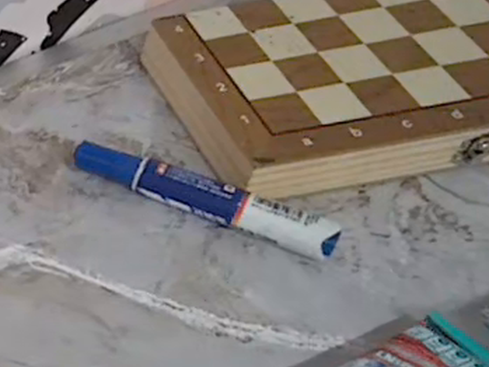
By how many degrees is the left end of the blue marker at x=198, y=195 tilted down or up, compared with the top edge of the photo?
20 degrees up.
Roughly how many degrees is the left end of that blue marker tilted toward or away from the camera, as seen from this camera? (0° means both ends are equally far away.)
5 degrees away from the camera.
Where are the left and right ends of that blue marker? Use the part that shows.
x=76, y=151 and x=336, y=245
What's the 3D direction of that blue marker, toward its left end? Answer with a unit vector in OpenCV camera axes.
[-0.93, -0.37, 0.06]
